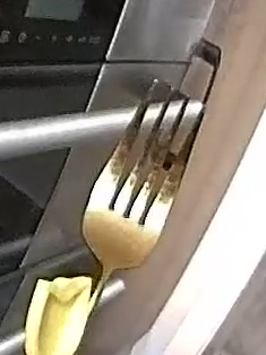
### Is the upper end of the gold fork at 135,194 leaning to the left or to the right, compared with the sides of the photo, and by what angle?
right by 22°

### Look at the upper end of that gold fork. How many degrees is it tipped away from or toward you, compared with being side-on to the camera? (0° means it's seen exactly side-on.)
away by 7°

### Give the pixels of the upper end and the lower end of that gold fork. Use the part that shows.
174,88 and 91,297

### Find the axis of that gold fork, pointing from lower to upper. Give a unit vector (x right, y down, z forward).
x=0.39, y=-0.91, z=0.14

